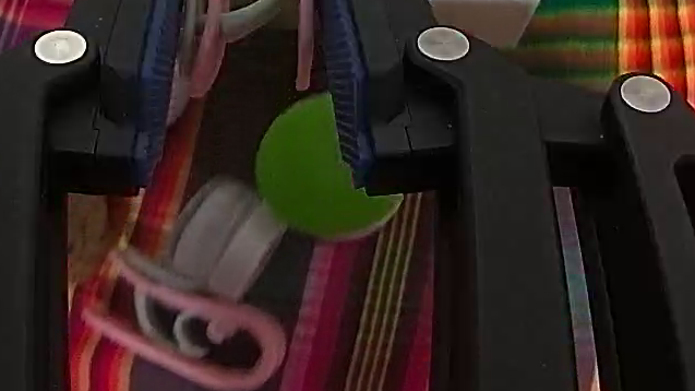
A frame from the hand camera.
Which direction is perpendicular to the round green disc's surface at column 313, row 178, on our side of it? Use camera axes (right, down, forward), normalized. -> [-0.04, -0.08, -1.00]
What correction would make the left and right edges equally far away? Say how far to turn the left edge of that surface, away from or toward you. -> turn it 5 degrees toward me
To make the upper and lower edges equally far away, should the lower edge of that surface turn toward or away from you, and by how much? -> turn it 6 degrees away from me
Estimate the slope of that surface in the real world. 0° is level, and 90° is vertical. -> 2 degrees
